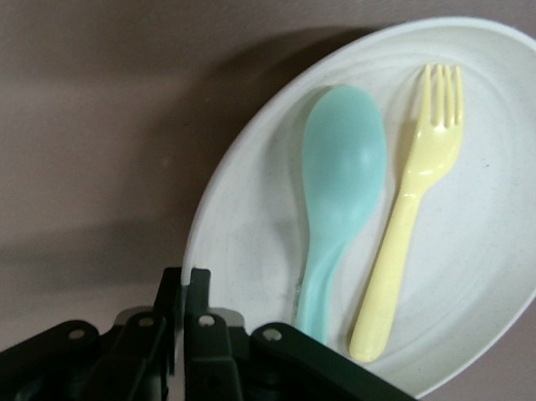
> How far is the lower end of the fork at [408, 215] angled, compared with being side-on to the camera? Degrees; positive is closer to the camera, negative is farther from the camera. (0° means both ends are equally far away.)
-25
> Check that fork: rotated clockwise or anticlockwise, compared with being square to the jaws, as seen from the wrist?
clockwise
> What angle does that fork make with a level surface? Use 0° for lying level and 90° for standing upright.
4 degrees
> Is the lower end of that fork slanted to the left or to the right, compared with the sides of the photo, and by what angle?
19 degrees to the left
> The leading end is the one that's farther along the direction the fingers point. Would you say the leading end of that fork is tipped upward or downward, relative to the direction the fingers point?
downward
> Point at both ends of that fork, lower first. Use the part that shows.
[357, 359] and [459, 67]
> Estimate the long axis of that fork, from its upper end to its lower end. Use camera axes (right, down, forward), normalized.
(-0.18, 0.89, 0.42)
